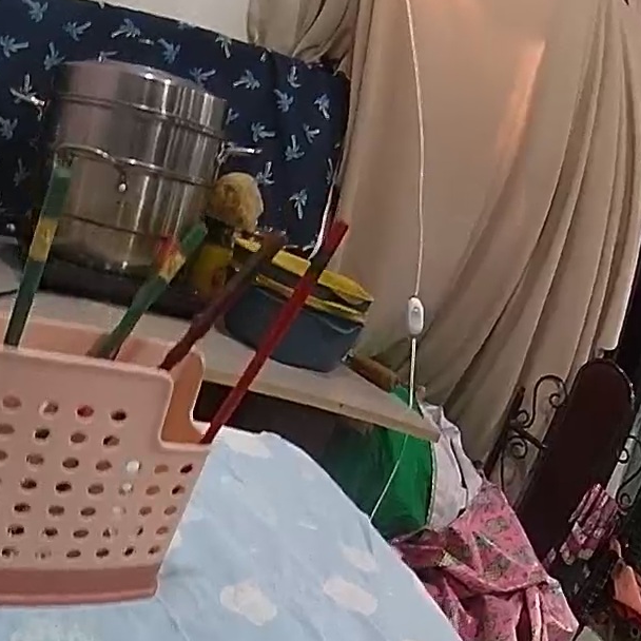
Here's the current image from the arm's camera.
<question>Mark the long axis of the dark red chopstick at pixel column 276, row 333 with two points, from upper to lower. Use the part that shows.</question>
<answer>column 343, row 220 and column 203, row 444</answer>
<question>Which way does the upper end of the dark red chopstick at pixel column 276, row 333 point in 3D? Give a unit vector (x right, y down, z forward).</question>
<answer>[0.55, -0.83, 0.09]</answer>
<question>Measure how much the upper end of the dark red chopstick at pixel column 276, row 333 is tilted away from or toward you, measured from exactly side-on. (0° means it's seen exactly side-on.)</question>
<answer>Away from me by 2°.</answer>
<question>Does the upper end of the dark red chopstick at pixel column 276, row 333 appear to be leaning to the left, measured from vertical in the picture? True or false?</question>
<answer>False.</answer>
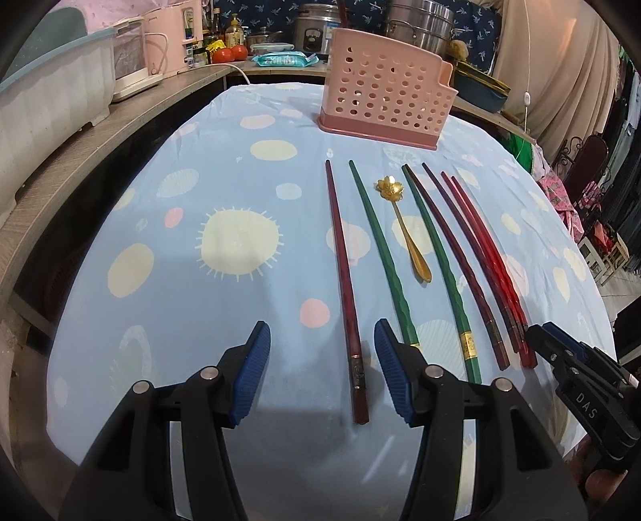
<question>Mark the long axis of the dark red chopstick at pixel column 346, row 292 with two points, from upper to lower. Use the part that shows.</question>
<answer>column 326, row 160 and column 362, row 424</answer>
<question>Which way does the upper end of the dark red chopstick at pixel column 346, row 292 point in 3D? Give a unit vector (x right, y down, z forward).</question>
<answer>[-0.07, -0.81, 0.58]</answer>
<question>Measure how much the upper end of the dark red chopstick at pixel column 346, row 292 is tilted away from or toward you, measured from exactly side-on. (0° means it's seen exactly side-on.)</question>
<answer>Away from me by 38°.</answer>
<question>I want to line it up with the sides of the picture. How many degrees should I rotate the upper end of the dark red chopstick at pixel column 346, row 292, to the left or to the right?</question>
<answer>Turn it to the right by 8°.</answer>
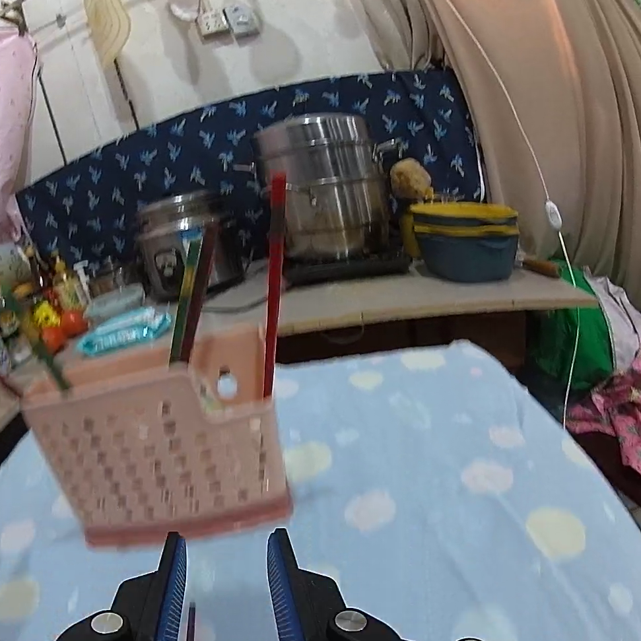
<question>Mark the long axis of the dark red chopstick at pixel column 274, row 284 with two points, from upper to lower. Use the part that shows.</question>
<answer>column 280, row 172 and column 266, row 398</answer>
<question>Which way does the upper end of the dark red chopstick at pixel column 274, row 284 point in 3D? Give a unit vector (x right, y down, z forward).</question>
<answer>[0.12, -0.94, -0.31]</answer>
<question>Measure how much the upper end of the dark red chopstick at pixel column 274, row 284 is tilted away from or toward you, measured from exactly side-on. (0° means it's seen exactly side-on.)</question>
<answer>Toward me by 15°.</answer>
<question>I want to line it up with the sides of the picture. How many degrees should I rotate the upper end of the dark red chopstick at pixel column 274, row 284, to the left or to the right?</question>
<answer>Turn it to the left by 3°.</answer>
